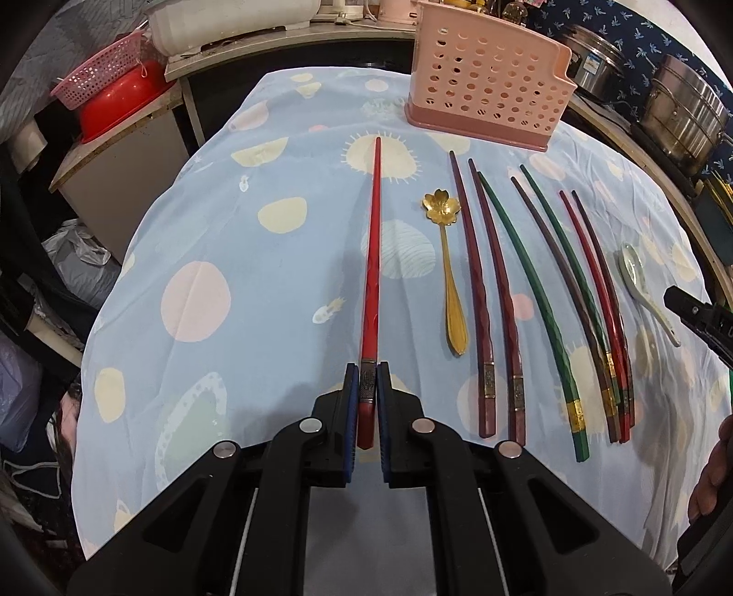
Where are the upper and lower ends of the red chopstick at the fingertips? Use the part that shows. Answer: (378,137) and (365,449)
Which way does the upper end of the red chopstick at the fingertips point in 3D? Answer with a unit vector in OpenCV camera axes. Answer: [0.05, -0.83, 0.55]
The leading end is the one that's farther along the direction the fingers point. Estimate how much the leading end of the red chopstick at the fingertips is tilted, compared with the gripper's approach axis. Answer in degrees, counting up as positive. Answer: 41
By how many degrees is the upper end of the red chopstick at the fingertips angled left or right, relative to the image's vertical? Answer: 2 degrees right
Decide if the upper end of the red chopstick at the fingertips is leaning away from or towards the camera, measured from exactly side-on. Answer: Away
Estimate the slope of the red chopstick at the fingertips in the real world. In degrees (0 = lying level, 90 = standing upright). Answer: 5 degrees
